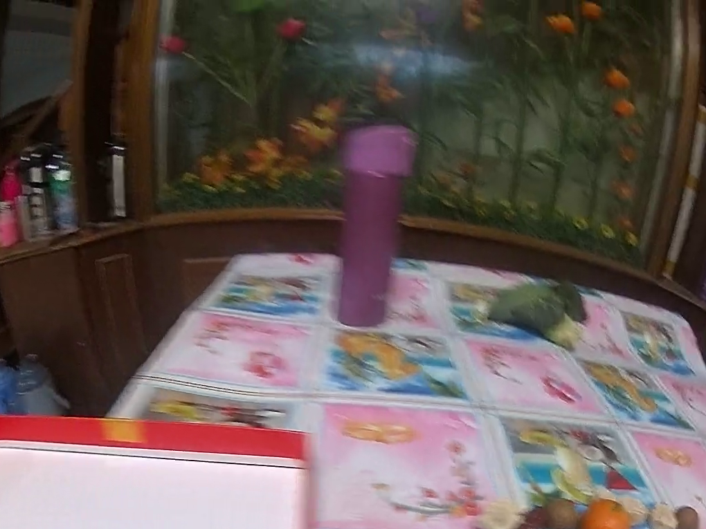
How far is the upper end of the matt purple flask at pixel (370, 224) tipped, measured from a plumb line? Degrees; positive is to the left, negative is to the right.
-1
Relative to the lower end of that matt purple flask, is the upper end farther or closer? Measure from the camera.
Closer
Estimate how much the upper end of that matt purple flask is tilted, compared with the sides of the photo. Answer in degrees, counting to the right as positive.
7
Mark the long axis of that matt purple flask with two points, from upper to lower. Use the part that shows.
(383, 123) and (358, 327)
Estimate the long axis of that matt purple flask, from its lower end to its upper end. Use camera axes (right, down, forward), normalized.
[0.09, -0.95, -0.29]
